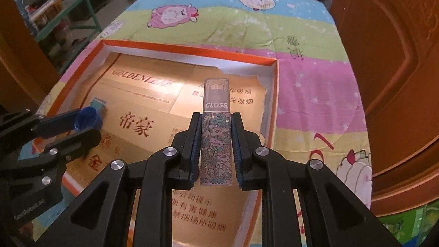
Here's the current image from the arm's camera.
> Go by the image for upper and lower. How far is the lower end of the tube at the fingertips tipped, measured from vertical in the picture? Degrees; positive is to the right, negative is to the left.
-1
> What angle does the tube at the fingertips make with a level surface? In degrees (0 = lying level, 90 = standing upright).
8°.
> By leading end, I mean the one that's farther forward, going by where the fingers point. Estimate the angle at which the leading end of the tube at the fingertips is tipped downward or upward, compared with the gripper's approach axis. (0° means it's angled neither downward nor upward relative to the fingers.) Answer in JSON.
{"direction": "up", "degrees": 41}
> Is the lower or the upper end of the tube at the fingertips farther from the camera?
Upper.
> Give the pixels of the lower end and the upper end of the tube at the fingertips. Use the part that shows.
(x=216, y=186) and (x=217, y=78)
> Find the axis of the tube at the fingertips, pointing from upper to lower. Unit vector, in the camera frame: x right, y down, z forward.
[0.00, 0.95, -0.30]
